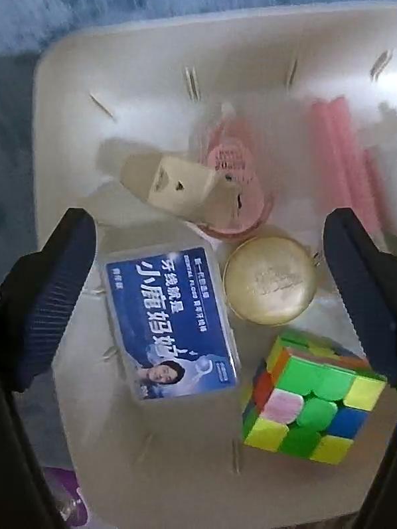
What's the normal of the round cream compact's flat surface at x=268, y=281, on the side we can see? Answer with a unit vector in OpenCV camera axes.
(-0.06, 0.07, -1.00)
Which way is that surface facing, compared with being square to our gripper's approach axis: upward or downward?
upward
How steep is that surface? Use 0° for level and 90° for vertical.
1°
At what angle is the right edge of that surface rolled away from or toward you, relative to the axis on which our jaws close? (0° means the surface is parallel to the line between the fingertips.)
3° toward me
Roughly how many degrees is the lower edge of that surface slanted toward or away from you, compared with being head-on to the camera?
7° away from me
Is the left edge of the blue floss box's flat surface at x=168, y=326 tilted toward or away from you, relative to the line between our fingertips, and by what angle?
3° away from me
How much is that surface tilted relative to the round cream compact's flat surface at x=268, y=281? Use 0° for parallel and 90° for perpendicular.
1°
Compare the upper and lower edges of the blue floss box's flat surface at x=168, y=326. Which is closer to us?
the upper edge
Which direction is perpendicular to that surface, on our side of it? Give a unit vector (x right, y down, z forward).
(-0.05, 0.09, -0.99)
